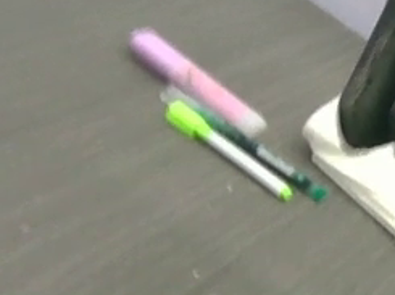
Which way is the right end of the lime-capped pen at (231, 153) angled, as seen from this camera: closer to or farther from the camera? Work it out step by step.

Ends: right (291, 196); left (167, 106)
Axis, left to right (right, down, forward): [0.73, 0.57, -0.39]
Result: Closer to the camera.

